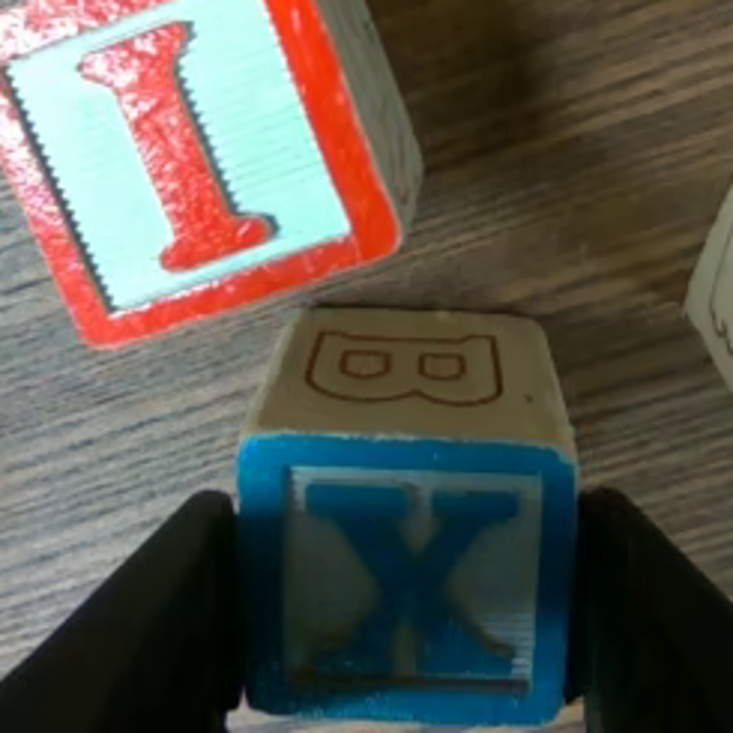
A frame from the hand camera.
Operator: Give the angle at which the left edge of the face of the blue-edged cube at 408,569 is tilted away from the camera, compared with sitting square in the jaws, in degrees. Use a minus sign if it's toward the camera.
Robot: 2
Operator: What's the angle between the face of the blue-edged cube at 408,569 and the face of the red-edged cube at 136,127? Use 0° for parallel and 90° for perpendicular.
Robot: 7 degrees
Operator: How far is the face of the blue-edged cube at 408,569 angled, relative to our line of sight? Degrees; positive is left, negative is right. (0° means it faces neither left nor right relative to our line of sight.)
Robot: 2
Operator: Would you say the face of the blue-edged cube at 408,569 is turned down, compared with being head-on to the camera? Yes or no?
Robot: yes
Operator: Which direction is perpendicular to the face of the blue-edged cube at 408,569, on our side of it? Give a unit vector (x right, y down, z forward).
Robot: (-0.08, 0.33, -0.94)
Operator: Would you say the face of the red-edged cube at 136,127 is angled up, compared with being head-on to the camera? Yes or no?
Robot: no
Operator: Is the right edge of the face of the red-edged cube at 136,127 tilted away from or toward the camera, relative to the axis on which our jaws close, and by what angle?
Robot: 4 degrees toward the camera
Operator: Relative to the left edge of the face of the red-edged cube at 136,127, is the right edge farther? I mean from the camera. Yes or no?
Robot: no
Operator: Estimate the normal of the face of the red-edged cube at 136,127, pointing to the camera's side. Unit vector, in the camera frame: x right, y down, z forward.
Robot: (-0.11, 0.44, -0.89)
